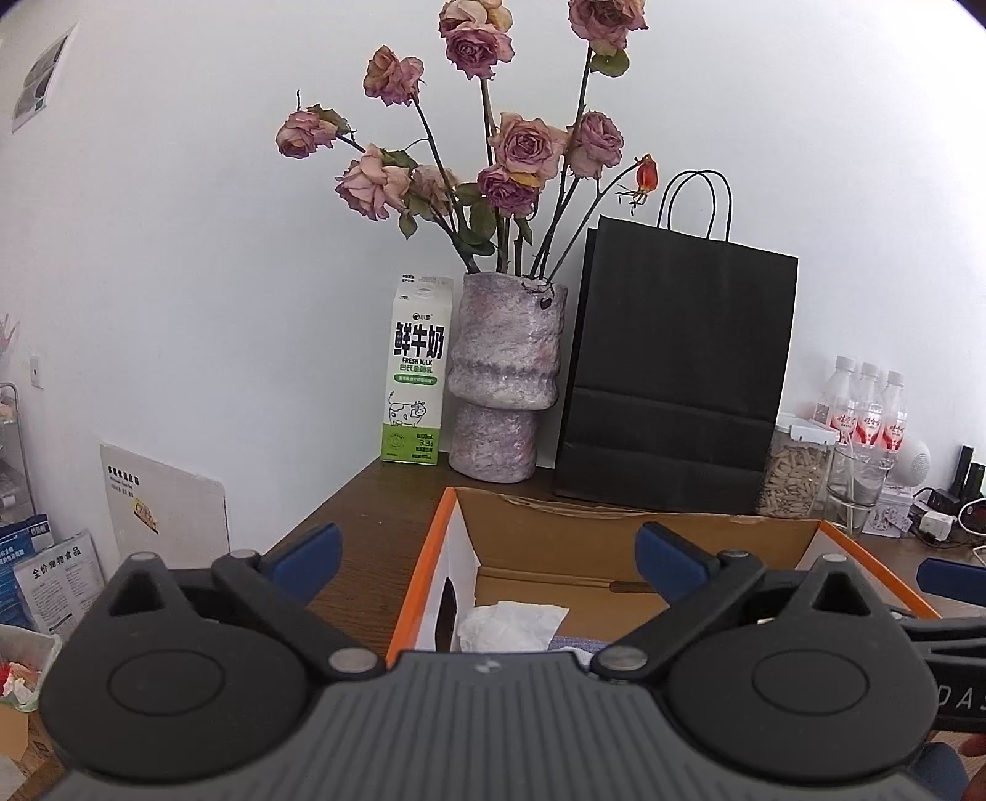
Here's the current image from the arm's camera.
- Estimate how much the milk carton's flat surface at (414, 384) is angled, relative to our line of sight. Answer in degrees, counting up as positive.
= -9
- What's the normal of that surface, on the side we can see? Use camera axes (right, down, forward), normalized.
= [0.11, 0.19, -0.98]
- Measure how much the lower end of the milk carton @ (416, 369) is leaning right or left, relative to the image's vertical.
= 5° left
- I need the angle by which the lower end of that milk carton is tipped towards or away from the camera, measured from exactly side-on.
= 7° away from the camera
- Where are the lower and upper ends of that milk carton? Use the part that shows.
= (409, 463) and (426, 276)
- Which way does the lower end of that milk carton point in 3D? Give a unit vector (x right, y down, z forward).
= [-0.11, 0.98, 0.17]
